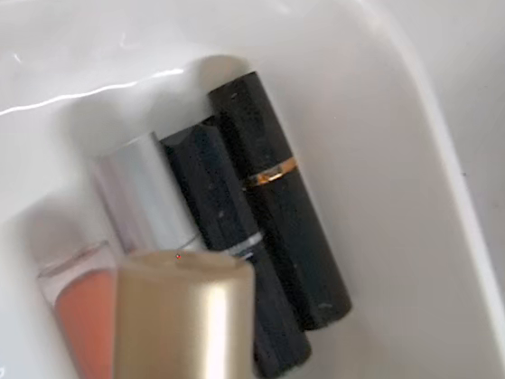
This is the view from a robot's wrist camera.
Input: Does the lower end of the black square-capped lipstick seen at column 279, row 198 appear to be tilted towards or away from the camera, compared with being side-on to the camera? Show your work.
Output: Ends: lower column 329, row 324; upper column 232, row 80
Axis, upper to lower (right, down, forward): (0.38, 0.92, 0.12)
Result: away
